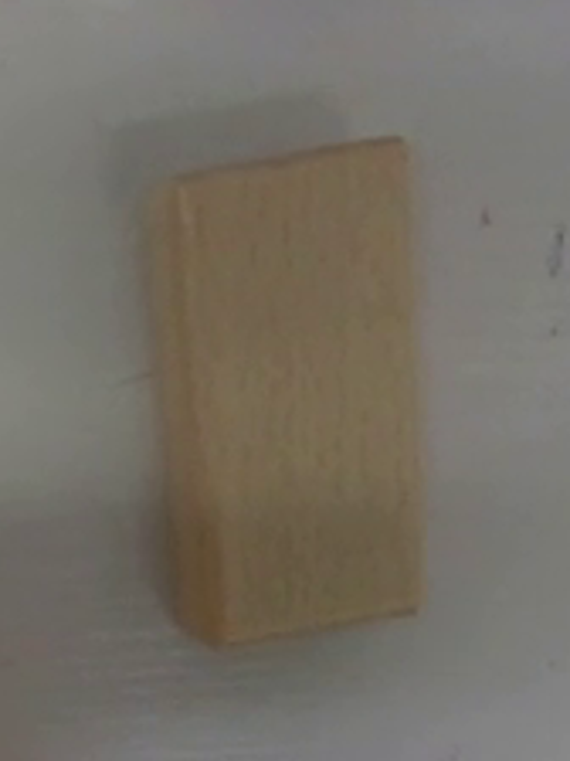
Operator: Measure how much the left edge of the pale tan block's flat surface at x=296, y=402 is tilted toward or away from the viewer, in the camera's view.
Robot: 21° toward
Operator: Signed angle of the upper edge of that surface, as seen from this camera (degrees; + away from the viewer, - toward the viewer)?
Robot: -3
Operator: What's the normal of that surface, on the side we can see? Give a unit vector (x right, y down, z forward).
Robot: (0.35, 0.03, -0.94)
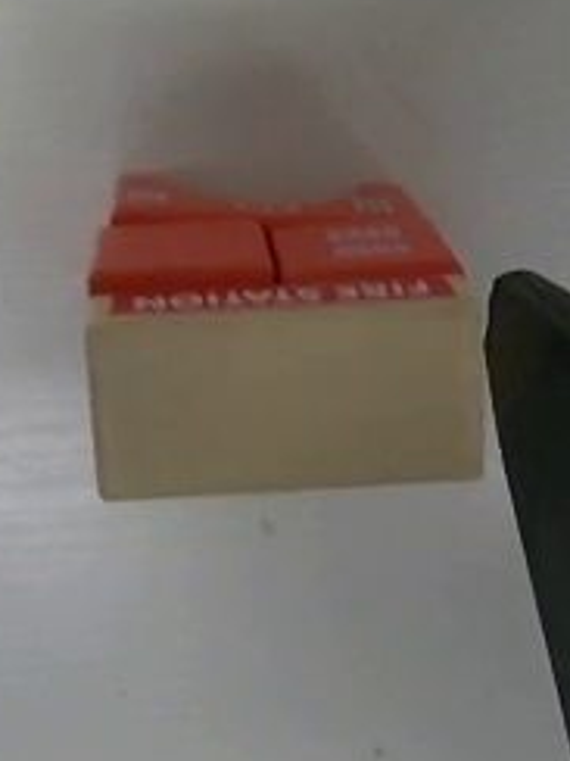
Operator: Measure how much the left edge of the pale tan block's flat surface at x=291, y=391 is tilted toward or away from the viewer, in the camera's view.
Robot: 3° toward
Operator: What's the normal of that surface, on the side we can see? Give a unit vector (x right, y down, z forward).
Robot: (0.05, 0.37, -0.93)
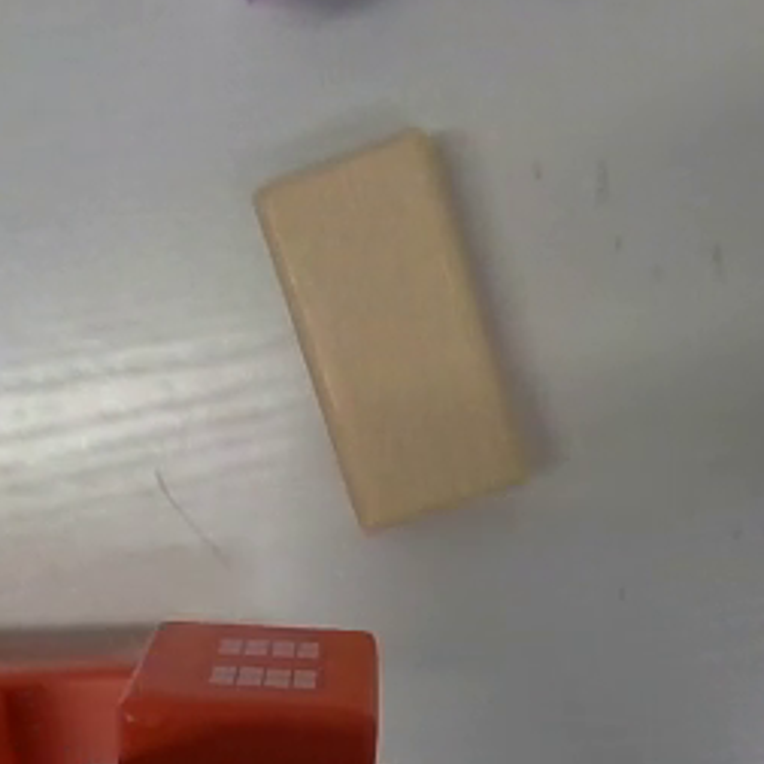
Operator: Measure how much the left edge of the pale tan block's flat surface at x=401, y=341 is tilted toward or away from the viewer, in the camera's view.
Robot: 2° away
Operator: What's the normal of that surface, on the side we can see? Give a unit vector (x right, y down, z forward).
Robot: (-0.05, 0.03, -1.00)
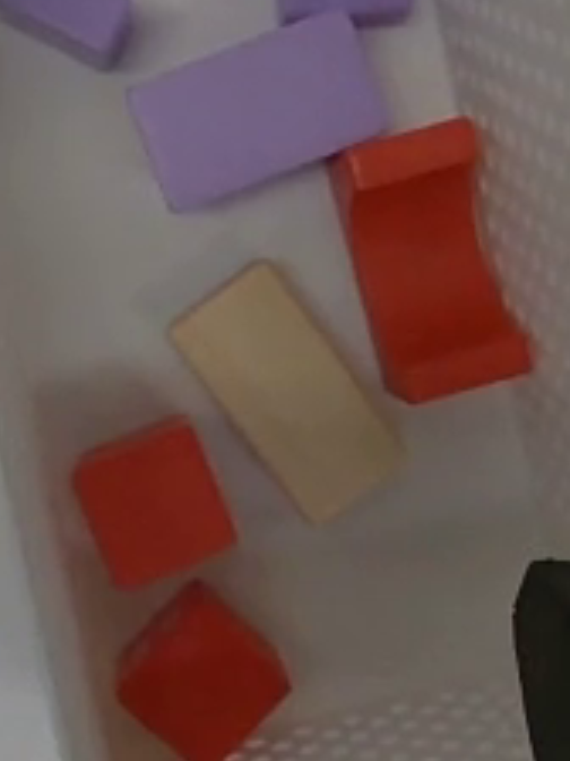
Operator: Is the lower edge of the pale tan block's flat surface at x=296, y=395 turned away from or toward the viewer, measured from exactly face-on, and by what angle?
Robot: 4° away
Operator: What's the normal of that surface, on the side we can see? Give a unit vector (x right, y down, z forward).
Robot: (0.12, 0.06, -0.99)
